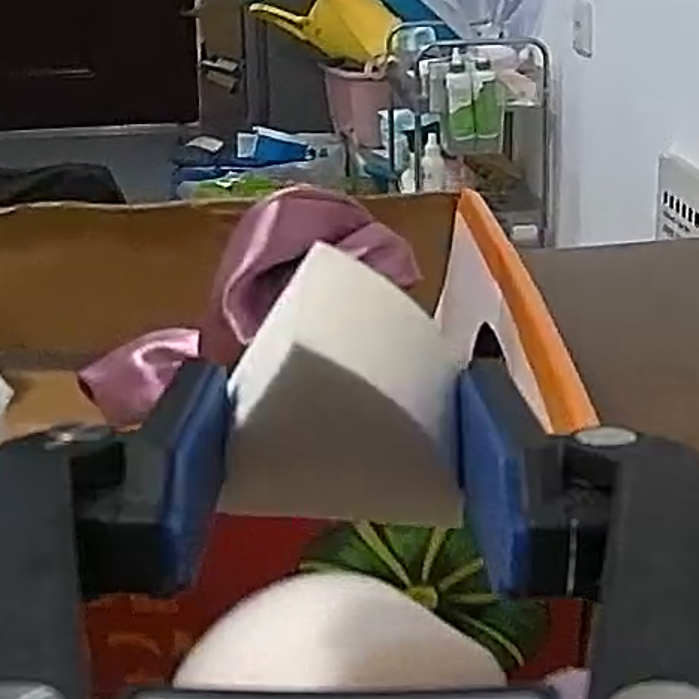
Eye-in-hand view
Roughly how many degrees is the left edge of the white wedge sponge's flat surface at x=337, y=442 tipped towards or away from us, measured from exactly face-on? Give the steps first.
Normal (right, down, forward): (-0.04, 0.47, -0.88)
Result: 3° away.
